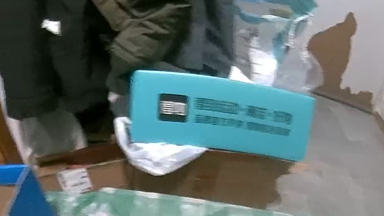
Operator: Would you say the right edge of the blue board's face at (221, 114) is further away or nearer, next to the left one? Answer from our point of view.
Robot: further away
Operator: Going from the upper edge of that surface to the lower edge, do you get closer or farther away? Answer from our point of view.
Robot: farther away
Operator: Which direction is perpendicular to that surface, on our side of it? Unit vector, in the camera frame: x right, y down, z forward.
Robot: [0.10, 0.21, -0.97]
